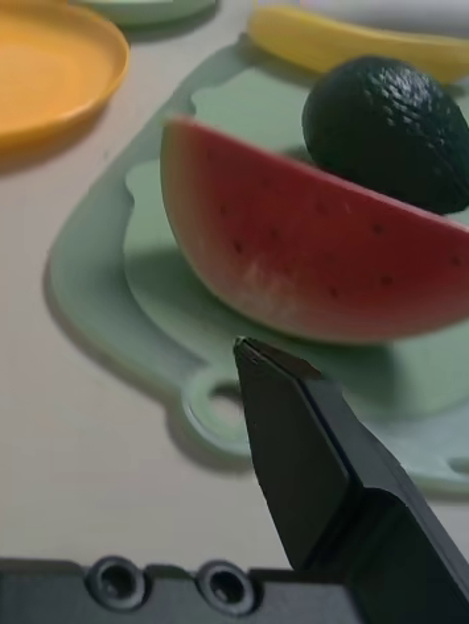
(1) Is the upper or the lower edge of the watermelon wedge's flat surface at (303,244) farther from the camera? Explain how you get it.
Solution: Normal (right, down, forward): (-0.29, 0.36, -0.89)
Result: Lower.
